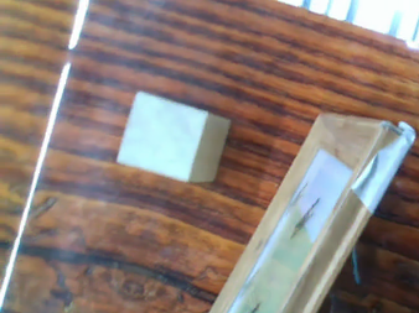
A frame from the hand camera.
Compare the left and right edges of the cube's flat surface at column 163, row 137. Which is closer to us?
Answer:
right
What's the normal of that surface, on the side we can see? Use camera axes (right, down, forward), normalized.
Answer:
[-0.29, -0.03, -0.96]
